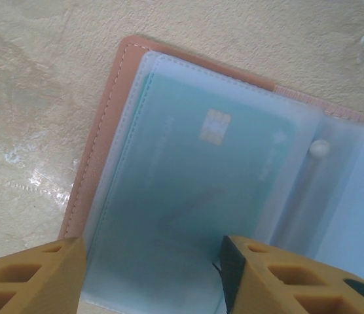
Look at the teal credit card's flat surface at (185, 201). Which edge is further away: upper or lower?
Lower

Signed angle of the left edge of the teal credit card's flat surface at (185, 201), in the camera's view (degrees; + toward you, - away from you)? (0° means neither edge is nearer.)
2

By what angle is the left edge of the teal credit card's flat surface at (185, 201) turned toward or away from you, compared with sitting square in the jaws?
Away by 4°

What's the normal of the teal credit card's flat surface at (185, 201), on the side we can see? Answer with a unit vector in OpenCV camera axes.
(0.02, 0.14, -0.99)

